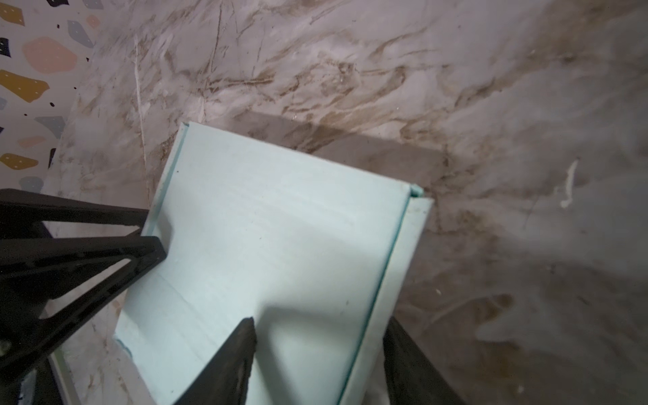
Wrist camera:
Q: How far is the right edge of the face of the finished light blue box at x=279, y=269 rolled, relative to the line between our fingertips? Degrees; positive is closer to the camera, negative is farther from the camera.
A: 28
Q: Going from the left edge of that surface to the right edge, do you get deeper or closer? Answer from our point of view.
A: Closer.
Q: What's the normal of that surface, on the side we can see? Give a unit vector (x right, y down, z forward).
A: (-0.44, -0.17, -0.88)
